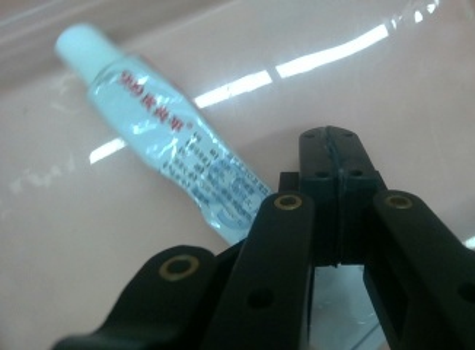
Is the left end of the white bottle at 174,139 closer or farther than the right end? farther
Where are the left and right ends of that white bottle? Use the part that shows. 64,31 and 258,222
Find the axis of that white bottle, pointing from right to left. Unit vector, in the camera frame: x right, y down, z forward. (-0.70, -0.70, 0.13)
